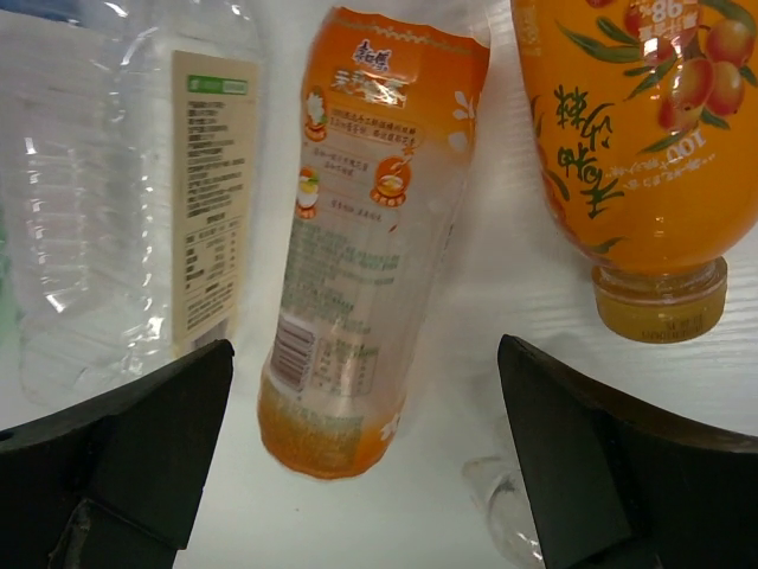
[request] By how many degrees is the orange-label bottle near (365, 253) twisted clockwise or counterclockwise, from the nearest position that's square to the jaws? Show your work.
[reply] Ends: upper (425, 17); lower (308, 476)
Axis, lower to upper (right, down, forward): (0.24, -0.87, -0.42)
Fingers: (0.00, -0.76, 0.65)
Result: CW by 16 degrees
